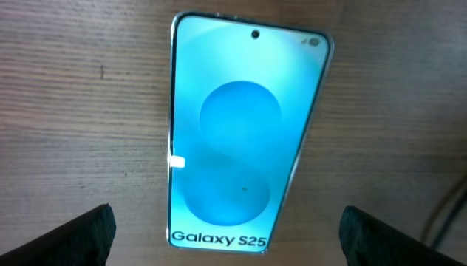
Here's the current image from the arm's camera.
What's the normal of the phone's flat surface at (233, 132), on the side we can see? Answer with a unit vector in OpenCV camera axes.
x=0.04, y=0.46, z=-0.89
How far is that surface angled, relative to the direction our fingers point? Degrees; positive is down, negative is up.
1
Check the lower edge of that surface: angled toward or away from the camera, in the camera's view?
away from the camera
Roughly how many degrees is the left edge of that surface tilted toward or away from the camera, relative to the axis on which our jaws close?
2° toward the camera
